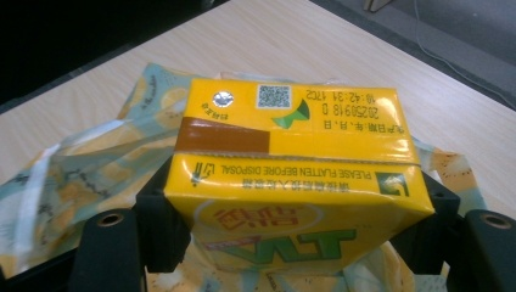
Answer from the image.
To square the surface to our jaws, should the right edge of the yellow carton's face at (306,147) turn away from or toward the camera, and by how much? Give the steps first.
Normal (right, down, forward): x=0.01, y=-0.51, z=-0.86
Line between the fingertips: x=1.00, y=0.01, z=0.01
Result: 0°.
